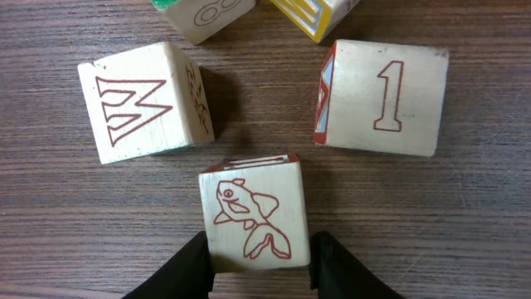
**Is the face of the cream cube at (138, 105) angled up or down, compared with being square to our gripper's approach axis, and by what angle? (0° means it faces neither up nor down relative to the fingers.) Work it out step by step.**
Normal (right, down, forward): (-0.06, 0.07, -1.00)
Fingers: (0.00, -0.44, 0.90)
Result: up by 22°

